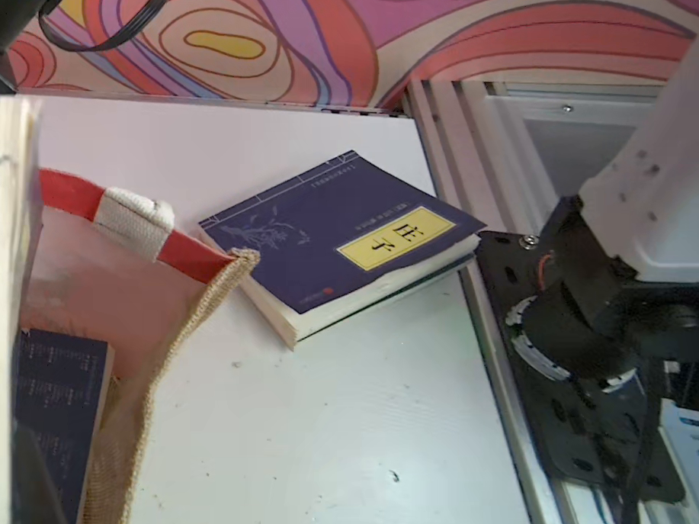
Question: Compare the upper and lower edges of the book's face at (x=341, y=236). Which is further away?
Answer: Upper

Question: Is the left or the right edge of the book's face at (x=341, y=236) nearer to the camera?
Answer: Left

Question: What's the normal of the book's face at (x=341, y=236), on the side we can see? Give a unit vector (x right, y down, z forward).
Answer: [0.16, -0.69, -0.71]

